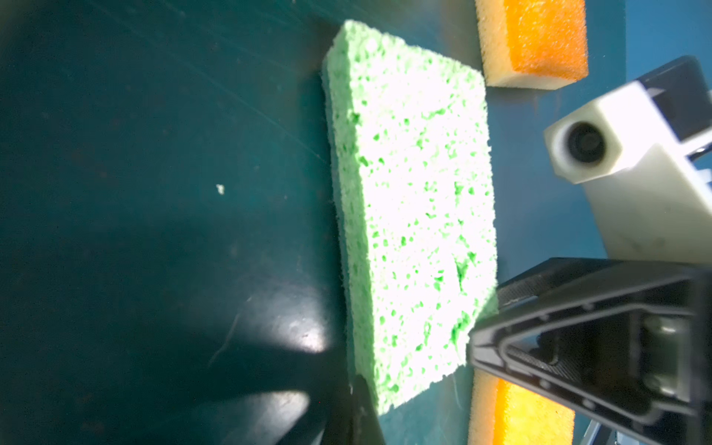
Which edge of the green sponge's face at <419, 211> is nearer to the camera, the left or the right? Left
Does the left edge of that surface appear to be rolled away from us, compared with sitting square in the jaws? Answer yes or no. No
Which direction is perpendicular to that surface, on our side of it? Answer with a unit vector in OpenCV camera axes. [0.49, -0.05, -0.87]
